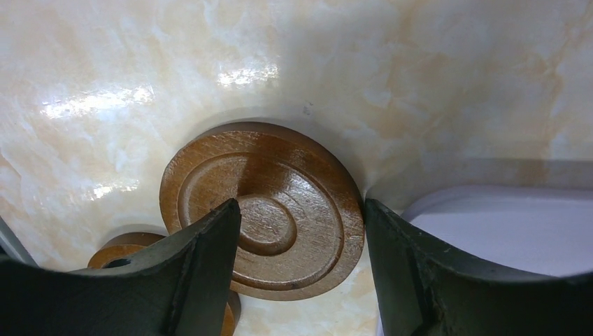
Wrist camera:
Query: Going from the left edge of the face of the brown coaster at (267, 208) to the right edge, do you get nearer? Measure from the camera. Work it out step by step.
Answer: Normal (right, down, forward): (-0.21, 0.43, -0.88)
Result: yep
